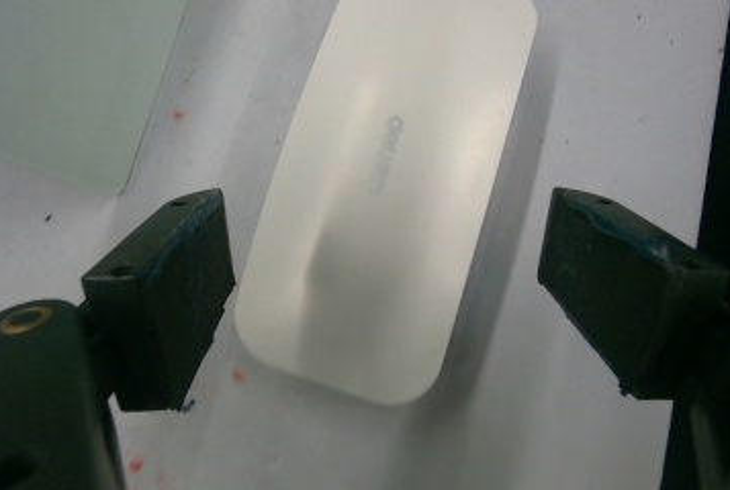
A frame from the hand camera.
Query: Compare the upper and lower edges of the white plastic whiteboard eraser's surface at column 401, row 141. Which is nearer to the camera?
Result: lower
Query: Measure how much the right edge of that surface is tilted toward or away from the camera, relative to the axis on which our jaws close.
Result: 7° toward
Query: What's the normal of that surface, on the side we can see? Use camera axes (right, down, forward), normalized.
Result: [-0.11, -0.16, -0.98]
